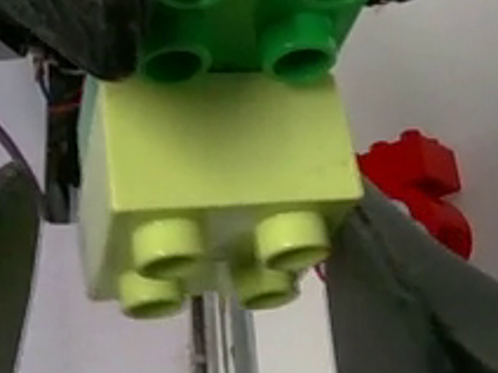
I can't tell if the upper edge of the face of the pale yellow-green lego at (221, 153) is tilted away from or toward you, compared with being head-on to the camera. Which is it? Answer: Away
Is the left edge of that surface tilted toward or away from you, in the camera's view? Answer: Toward
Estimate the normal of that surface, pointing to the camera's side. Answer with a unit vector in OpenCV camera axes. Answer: [0.23, -0.30, -0.93]
